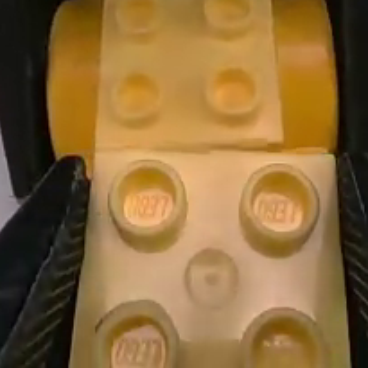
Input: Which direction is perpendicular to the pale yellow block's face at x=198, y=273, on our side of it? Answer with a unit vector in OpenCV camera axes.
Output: (0.04, -0.31, -0.95)
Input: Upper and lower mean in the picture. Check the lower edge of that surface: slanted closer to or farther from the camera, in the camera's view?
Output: closer to the camera
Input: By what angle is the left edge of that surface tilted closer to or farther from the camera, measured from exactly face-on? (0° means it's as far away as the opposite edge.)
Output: 3° closer to the camera
